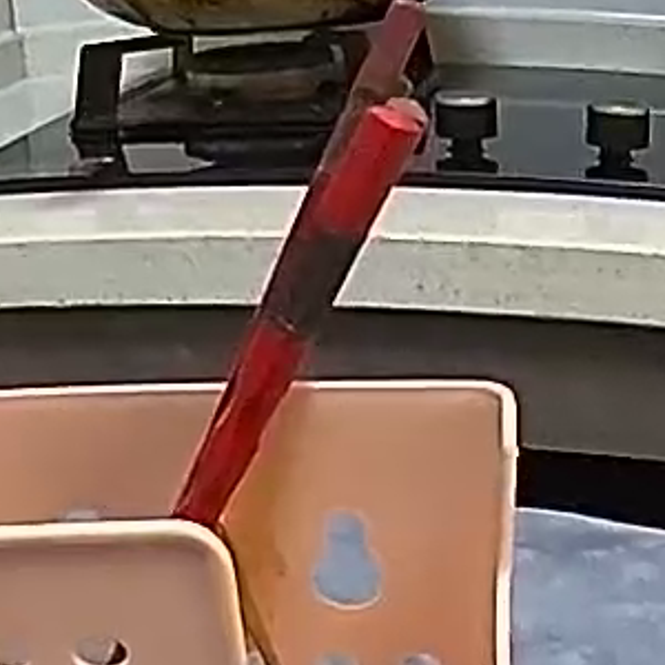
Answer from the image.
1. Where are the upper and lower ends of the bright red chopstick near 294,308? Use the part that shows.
398,95 and 193,524
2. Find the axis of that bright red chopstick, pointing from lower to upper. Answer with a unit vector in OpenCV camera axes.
x=0.40, y=-0.83, z=-0.38
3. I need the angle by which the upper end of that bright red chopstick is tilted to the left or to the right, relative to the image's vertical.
Right by 26°
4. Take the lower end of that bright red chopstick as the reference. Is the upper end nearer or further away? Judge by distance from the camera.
Nearer
